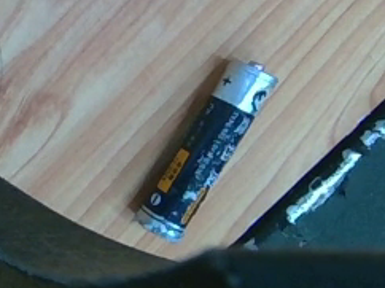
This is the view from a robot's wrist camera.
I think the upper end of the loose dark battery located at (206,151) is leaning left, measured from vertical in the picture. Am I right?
Nope.

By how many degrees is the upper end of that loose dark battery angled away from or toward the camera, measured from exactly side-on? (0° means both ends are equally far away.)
1 deg toward.

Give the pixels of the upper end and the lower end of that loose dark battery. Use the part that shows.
(260,64) and (154,234)

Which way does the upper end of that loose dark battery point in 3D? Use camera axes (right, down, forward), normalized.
[0.50, -0.87, -0.02]

